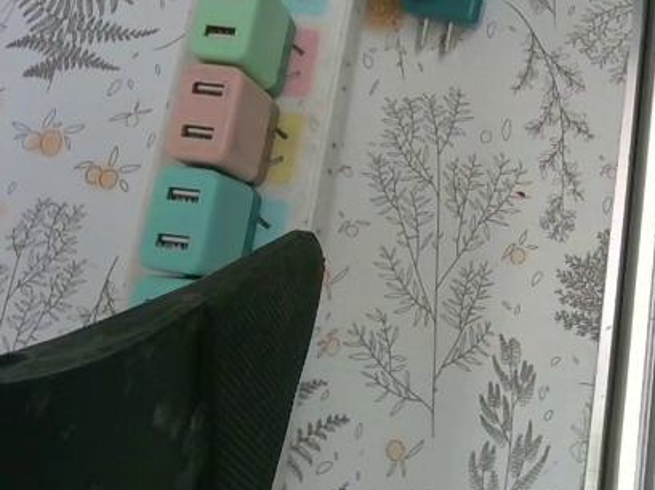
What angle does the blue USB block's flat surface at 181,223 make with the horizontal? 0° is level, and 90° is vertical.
1 degree

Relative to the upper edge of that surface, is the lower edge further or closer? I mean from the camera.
closer

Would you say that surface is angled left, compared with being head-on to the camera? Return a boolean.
true

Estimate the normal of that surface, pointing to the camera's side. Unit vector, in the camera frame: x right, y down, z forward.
[-0.26, -0.10, -0.96]

